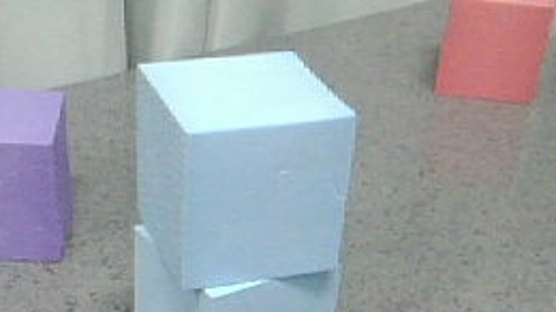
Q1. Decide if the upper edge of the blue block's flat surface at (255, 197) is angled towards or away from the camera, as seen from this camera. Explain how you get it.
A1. Normal (right, down, forward): (0.39, 0.41, -0.82)
Result: towards the camera

